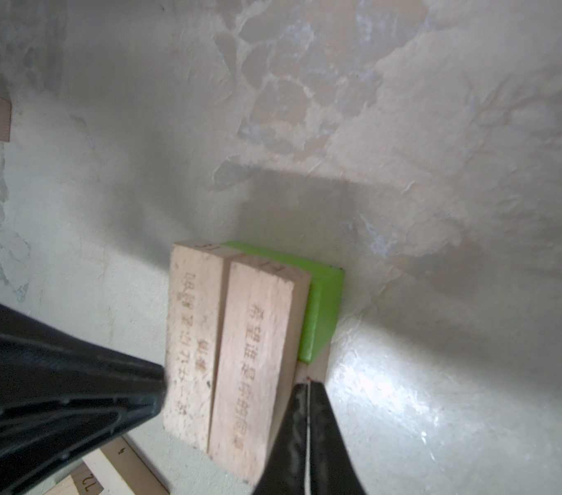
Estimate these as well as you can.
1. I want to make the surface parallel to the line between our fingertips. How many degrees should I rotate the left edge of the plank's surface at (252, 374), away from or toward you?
Turn it 23 degrees toward me.
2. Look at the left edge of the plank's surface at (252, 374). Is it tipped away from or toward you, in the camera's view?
Away.
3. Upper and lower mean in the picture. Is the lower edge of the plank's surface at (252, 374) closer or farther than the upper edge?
Farther.
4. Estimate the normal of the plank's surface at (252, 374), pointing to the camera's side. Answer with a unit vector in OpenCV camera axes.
x=-0.47, y=0.12, z=-0.88
